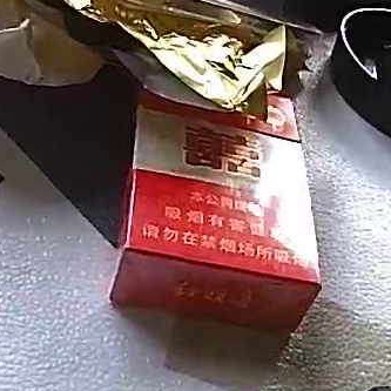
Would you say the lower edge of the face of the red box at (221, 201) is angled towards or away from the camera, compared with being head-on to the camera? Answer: towards the camera
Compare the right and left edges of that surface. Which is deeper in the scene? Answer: the right edge
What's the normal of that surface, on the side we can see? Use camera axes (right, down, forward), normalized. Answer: x=0.26, y=-0.71, z=-0.66
